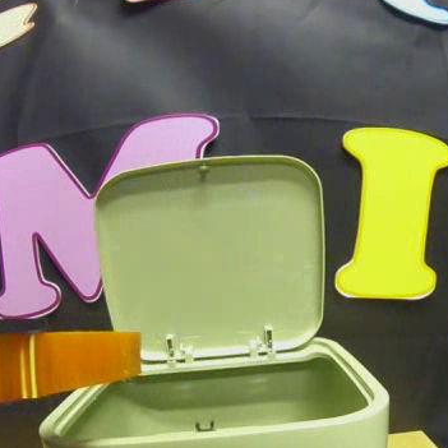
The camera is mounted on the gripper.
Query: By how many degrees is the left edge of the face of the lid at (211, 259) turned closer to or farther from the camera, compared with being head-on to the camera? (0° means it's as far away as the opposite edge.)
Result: 3 deg farther from the camera
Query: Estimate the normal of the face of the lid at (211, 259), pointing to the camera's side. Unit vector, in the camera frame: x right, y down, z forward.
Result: [-0.02, 0.02, -1.00]
